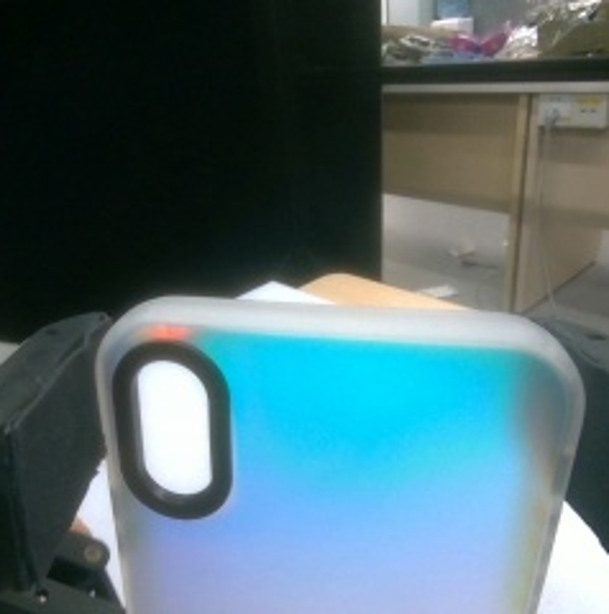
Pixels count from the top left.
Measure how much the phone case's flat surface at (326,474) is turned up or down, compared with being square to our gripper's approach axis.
0 deg
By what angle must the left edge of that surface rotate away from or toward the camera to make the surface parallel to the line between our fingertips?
turn it 2 deg toward the camera
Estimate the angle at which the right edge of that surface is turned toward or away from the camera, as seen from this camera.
4 deg away
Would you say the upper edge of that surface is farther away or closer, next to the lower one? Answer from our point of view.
closer
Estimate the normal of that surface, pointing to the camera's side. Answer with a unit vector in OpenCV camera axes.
x=0.03, y=0.30, z=-0.95
